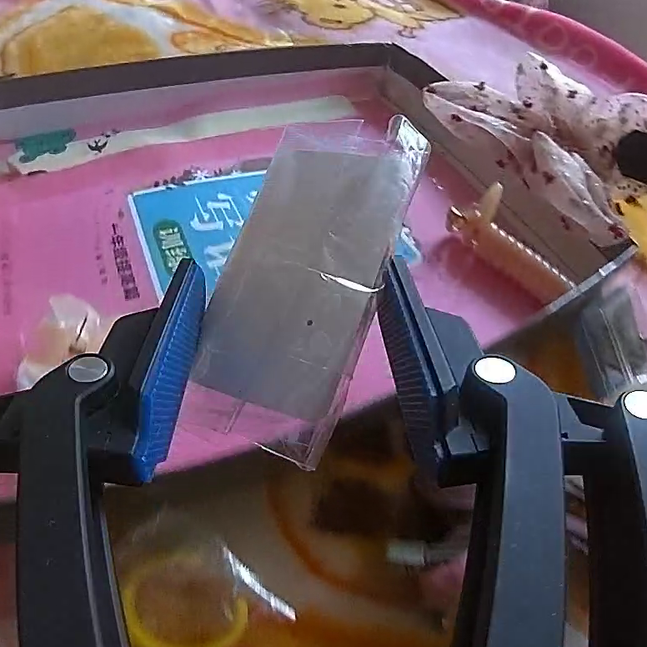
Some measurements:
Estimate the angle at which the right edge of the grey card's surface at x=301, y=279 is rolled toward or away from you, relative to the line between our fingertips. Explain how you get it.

Normal (right, down, forward): x=-0.13, y=-0.33, z=-0.94
Line between the fingertips: x=1.00, y=-0.01, z=0.08
Result: 12 degrees toward.

